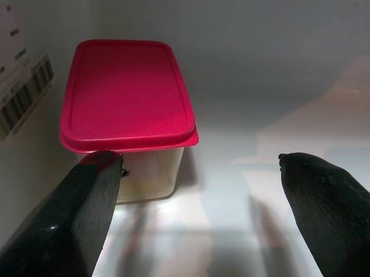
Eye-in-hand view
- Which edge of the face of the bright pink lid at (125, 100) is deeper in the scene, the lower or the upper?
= Upper
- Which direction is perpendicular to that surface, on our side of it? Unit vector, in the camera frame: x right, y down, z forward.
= [0.16, -0.64, -0.75]
